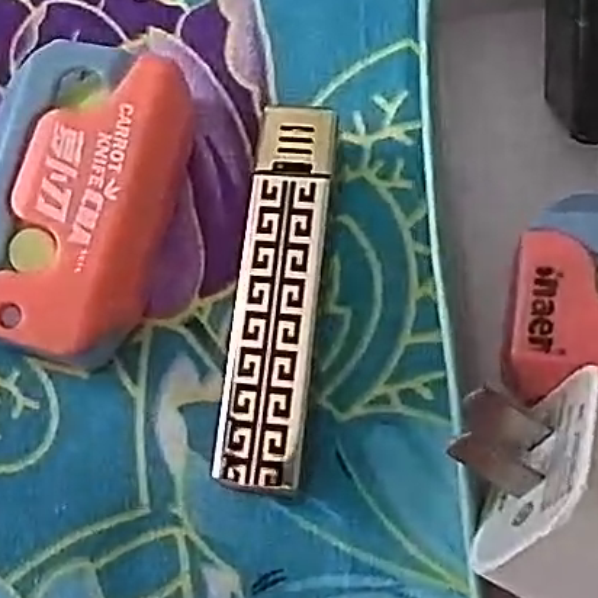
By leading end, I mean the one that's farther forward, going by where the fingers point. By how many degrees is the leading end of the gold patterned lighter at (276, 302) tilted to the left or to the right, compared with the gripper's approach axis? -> Right by 6 degrees
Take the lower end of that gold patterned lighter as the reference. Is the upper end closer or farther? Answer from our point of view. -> Farther
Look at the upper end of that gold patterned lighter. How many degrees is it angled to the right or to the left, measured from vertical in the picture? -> Right by 6 degrees
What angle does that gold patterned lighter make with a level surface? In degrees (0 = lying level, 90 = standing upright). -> 4 degrees
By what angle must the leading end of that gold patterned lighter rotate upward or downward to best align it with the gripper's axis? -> Turn it down by 32 degrees
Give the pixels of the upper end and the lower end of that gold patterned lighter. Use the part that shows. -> (297, 106) and (255, 495)
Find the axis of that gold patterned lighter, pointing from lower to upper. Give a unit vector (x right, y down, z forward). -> (0.09, -0.97, 0.22)
